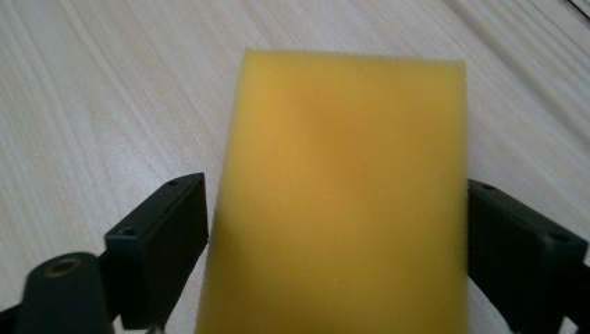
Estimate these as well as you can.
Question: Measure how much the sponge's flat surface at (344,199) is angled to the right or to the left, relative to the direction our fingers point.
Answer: 4° to the left.

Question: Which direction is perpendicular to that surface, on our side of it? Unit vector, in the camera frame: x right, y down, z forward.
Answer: x=-0.06, y=-0.19, z=-0.98

